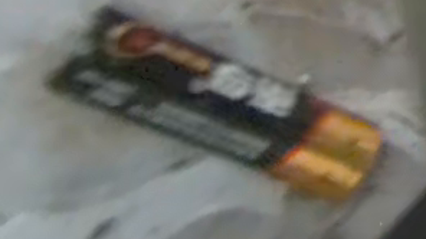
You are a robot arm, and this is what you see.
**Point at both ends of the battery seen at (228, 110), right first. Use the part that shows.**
(369, 173) and (74, 41)

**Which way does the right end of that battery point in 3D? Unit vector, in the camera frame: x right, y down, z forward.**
[0.83, 0.48, 0.28]

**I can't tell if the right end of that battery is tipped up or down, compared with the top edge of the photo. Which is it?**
down

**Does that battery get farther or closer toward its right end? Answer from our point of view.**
farther

